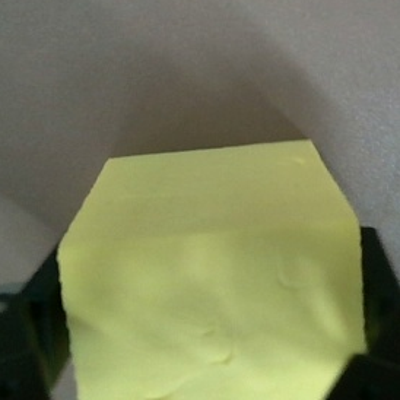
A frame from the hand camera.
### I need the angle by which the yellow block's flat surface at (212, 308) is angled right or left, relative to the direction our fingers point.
3° right.

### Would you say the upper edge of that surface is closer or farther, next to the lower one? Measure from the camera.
Closer.

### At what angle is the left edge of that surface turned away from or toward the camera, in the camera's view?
1° away from the camera.

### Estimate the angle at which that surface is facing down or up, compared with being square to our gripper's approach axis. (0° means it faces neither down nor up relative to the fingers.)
3° up.

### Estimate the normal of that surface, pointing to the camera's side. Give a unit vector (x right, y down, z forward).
(-0.05, 0.29, -0.96)

